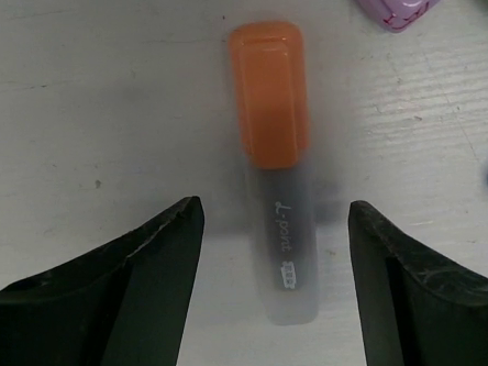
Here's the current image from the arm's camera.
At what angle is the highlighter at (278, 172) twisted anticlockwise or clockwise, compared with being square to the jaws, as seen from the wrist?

anticlockwise by 3 degrees

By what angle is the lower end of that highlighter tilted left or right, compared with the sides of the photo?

right by 5 degrees

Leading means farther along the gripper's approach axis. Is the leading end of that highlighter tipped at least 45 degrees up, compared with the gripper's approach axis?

yep

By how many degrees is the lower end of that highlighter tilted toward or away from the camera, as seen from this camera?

away by 36 degrees

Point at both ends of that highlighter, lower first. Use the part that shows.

(291, 324) and (265, 22)

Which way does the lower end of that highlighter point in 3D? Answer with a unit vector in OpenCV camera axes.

x=0.12, y=0.83, z=0.54

